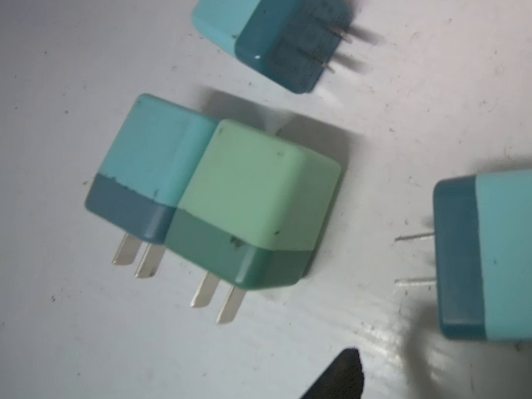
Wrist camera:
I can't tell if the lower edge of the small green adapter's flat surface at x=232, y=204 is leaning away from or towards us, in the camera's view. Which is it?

Towards

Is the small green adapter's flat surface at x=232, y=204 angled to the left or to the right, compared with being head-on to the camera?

Left

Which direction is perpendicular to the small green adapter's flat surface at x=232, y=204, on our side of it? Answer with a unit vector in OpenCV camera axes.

[-0.67, -0.15, -0.73]

